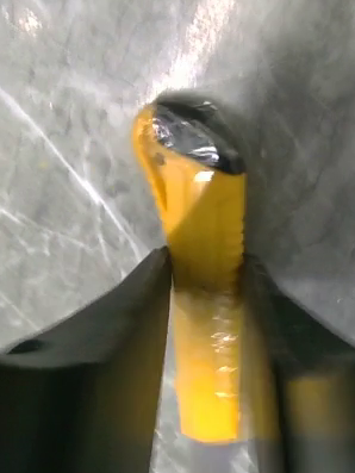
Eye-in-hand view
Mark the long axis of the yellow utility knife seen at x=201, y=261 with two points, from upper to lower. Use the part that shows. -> x=187, y=92 and x=218, y=443
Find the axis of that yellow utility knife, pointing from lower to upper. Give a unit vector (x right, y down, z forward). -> (-0.10, -0.86, -0.49)
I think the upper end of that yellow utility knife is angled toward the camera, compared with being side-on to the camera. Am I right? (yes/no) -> yes
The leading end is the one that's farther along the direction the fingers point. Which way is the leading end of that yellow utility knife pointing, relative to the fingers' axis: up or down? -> up
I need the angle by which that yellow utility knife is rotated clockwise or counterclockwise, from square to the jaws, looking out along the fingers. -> 3° counterclockwise
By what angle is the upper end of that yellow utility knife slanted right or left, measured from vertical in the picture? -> 5° left
